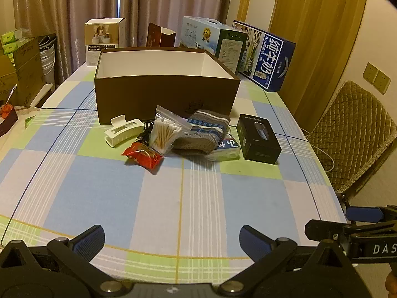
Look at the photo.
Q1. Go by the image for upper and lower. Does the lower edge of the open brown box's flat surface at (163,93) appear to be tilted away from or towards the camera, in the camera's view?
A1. Away from the camera.

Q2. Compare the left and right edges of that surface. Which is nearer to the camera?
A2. The left edge.

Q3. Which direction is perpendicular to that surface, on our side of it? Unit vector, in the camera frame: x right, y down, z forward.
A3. [0.30, 0.68, -0.67]

